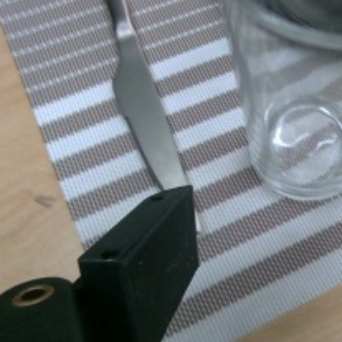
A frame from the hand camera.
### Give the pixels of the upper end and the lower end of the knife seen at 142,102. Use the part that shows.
113,0 and 167,189

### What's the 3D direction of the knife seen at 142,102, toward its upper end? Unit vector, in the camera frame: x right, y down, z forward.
x=-0.24, y=-0.87, z=0.44

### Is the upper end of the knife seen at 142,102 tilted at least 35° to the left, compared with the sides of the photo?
no

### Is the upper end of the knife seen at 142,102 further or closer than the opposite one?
further

